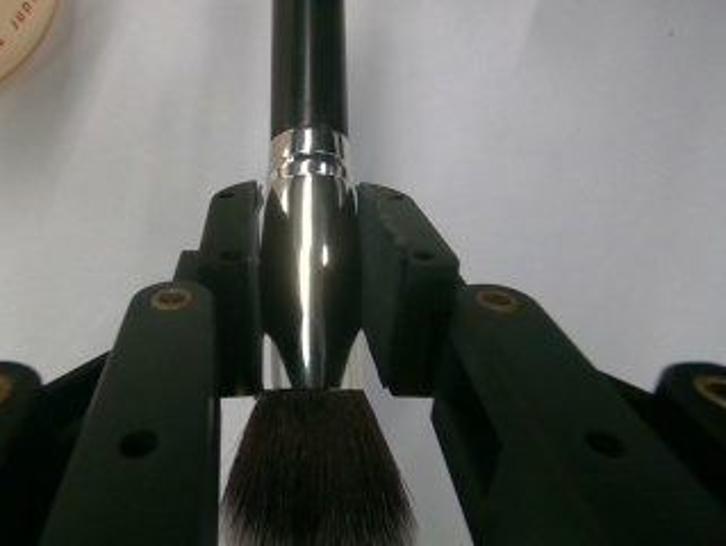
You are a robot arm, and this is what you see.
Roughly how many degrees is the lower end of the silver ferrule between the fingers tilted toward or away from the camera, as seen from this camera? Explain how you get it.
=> Ends: lower <309, 387>; upper <313, 128>
Axis, upper to lower (right, down, forward): (0.01, 0.97, -0.25)
Result: toward by 17 deg
